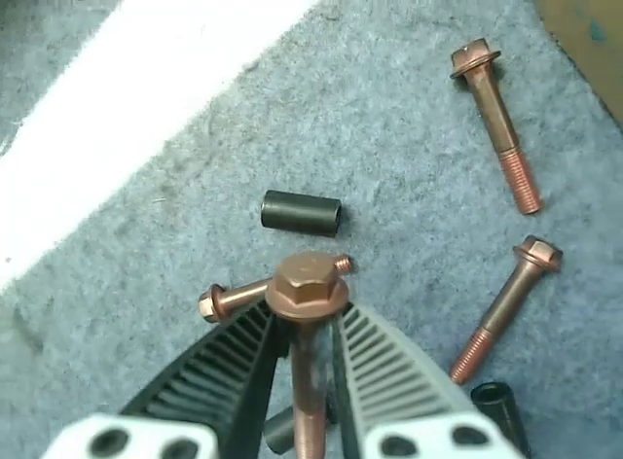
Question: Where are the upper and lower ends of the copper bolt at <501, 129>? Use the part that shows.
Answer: <468, 44> and <533, 212>

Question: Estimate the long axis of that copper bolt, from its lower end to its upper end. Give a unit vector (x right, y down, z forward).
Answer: (-0.43, -0.89, -0.16)

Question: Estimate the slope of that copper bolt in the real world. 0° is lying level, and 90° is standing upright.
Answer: 7 deg

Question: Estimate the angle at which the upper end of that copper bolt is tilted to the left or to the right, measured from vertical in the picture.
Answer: 21 deg left

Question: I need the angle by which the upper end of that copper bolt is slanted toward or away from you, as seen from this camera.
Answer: 7 deg toward

